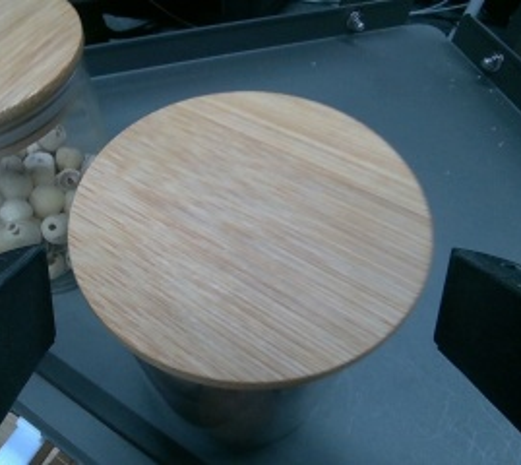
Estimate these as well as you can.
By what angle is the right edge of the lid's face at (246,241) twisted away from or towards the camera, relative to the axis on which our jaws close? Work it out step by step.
Normal (right, down, forward): (0.06, -0.57, -0.82)
Line between the fingertips: (0.99, 0.01, 0.13)
Result: Towards by 3°
